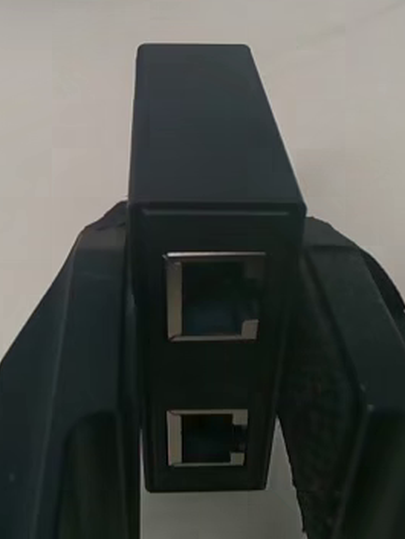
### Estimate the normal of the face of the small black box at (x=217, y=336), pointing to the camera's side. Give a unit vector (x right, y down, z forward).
[0.04, 0.58, -0.82]

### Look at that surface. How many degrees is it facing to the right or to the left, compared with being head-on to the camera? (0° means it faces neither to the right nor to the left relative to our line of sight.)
Right by 4°

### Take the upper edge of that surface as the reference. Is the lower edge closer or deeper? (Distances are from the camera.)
Deeper

